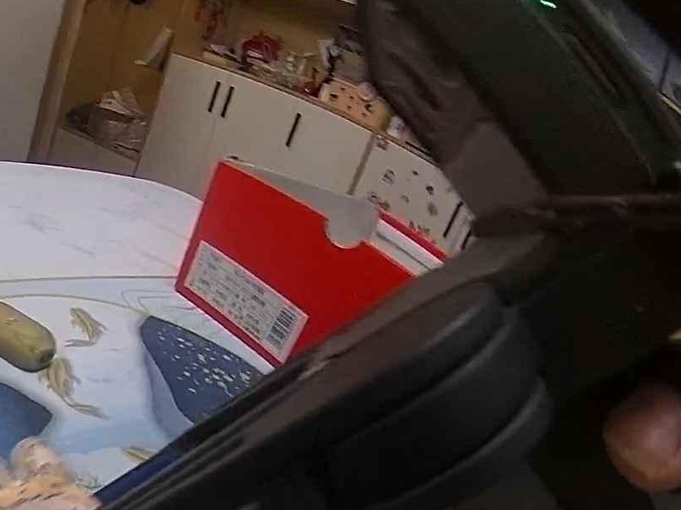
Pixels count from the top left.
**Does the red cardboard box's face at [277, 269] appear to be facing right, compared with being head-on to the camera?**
No.

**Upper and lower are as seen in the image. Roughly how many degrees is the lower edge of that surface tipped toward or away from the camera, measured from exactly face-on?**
Toward by 1 degree.

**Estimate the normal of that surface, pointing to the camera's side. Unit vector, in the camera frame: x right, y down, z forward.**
[-0.44, -0.05, -0.89]

